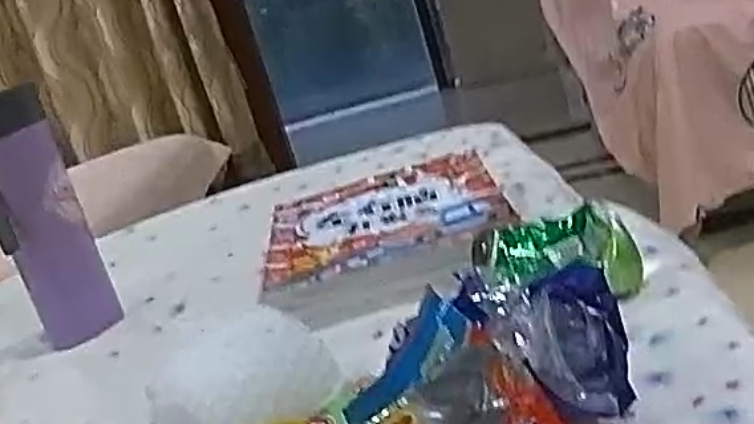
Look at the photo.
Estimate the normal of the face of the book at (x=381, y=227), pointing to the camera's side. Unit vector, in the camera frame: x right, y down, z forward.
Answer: (-0.25, -0.91, -0.33)
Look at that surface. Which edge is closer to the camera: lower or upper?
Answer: Lower
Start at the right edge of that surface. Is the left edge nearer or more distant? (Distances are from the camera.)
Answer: More distant
